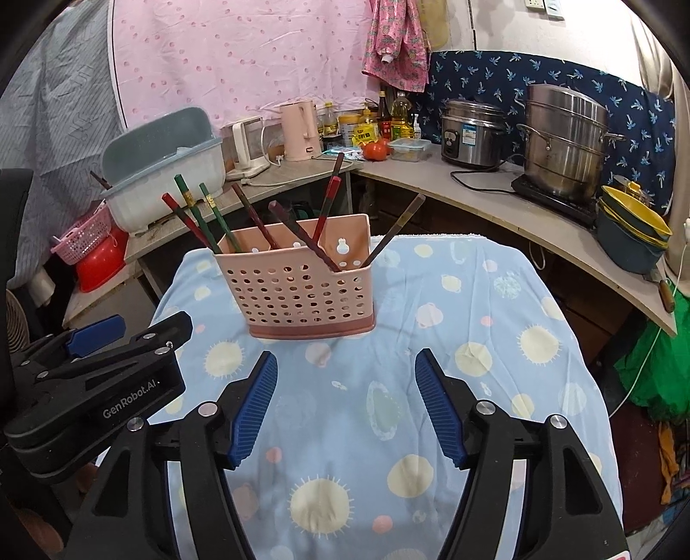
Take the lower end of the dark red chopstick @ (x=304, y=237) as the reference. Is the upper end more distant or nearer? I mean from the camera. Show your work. Ends: upper (x=269, y=202); lower (x=339, y=272)
Axis, lower to upper (right, down, forward): x=-0.36, y=-0.36, z=-0.86
Result: nearer
